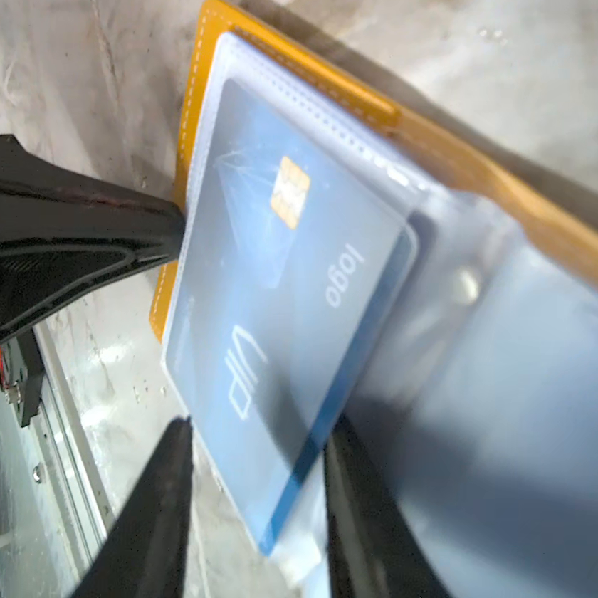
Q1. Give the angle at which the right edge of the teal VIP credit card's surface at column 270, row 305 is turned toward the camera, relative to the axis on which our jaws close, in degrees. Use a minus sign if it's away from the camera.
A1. 52

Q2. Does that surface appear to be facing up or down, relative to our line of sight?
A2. down

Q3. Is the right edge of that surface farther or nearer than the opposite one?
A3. nearer

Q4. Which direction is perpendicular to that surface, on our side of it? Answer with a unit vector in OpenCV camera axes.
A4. [-0.73, 0.21, -0.65]

